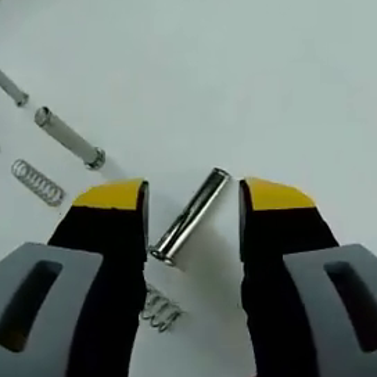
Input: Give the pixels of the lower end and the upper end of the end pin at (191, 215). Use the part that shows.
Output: (156, 259) and (224, 170)
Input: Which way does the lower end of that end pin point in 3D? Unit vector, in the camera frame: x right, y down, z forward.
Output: x=-0.58, y=0.81, z=-0.10
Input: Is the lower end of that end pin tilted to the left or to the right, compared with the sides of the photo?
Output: To the left
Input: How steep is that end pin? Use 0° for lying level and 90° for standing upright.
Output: 1°
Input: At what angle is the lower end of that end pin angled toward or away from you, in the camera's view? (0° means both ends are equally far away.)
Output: 2° toward me
